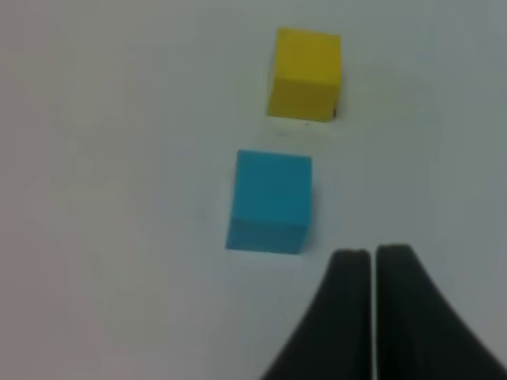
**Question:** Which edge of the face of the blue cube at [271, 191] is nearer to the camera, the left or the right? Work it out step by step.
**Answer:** Normal (right, down, forward): (0.12, -0.44, -0.89)
Result: left

